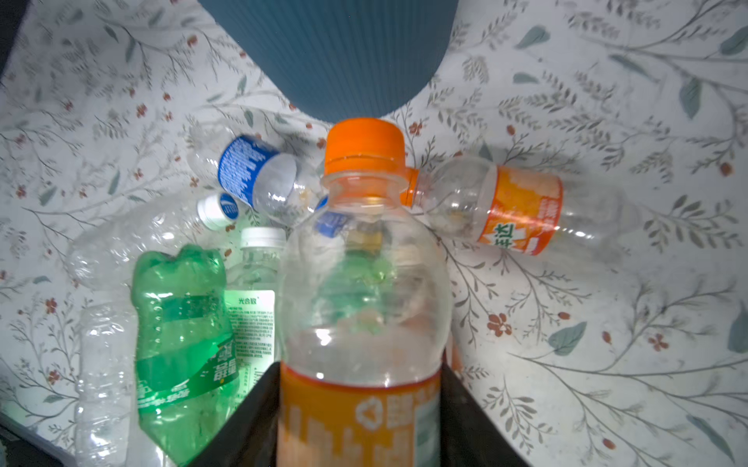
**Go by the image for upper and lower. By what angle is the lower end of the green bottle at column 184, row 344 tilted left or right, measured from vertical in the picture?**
5° right

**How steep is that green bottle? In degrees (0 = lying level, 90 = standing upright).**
5°

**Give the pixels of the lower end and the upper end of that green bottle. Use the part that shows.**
column 194, row 460 and column 176, row 246

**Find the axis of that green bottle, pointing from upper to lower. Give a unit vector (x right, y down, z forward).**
[0.29, 0.92, -0.25]

